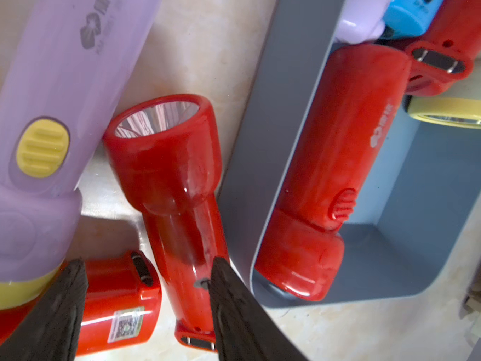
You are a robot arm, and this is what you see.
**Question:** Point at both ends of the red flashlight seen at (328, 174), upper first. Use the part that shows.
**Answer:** (377, 44) and (284, 290)

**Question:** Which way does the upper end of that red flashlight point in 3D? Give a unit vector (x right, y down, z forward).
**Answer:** [0.35, -0.93, -0.07]

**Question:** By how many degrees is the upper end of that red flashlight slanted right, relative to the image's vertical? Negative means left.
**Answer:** 21

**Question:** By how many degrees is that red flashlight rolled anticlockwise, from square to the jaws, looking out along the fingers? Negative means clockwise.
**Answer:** -21

